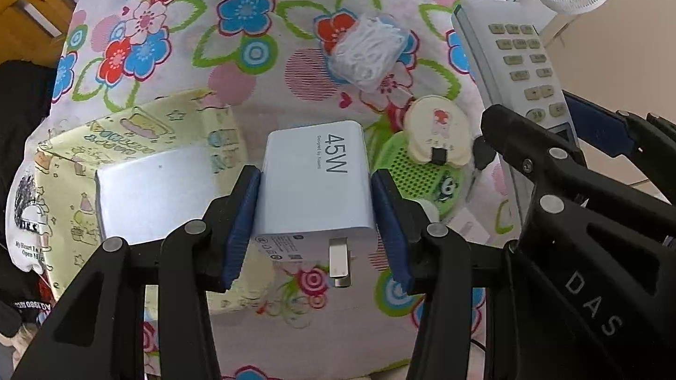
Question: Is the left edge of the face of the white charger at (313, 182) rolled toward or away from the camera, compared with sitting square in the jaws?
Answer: away

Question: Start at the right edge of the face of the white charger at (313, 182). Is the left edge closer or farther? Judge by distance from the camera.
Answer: farther

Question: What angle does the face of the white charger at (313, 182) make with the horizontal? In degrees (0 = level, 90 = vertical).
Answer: 29 degrees

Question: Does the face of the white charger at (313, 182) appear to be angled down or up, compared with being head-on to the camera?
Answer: up

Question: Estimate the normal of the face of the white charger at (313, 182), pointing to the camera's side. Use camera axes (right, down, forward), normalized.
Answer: [-0.10, -0.51, -0.85]

